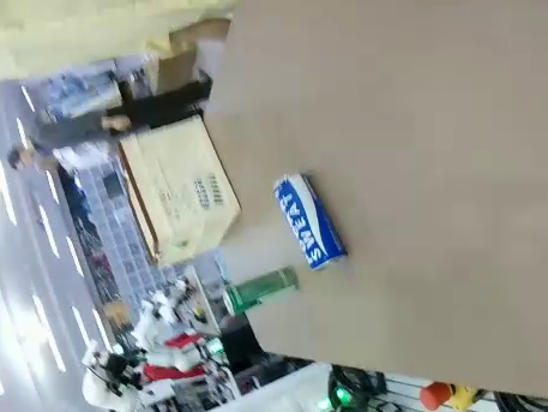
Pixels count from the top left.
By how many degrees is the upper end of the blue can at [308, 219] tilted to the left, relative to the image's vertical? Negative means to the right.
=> 27
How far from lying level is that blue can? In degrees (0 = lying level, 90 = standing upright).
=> 0°
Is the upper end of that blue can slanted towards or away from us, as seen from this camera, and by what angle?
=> away by 14°
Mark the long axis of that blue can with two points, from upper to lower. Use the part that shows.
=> [285, 176] and [330, 263]
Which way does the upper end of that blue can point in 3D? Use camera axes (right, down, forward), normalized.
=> x=-0.43, y=-0.85, z=0.30
